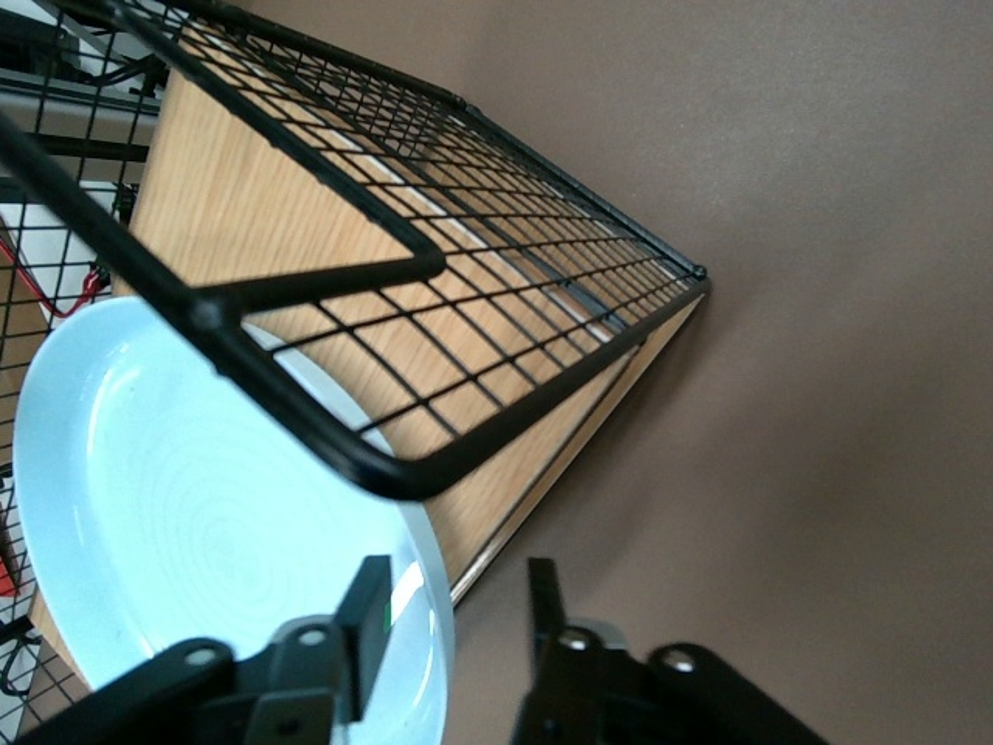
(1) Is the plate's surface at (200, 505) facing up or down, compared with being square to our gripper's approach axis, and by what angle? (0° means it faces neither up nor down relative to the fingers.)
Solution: 8° down.
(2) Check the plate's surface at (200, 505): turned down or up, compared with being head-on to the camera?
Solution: Down.
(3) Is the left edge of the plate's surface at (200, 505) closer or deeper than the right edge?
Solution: Deeper.
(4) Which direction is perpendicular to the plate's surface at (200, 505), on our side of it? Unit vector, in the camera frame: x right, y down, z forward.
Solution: [-0.40, 0.24, -0.89]
